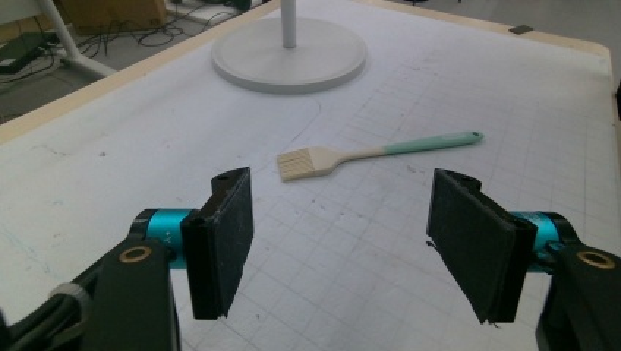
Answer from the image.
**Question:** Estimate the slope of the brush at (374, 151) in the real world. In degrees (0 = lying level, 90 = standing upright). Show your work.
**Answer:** Ends: right (482, 134); left (278, 167)
Axis, left to right (right, down, forward): x=0.97, y=-0.16, z=0.19
Up: x=0.02, y=-0.70, z=-0.72
Result: 0°

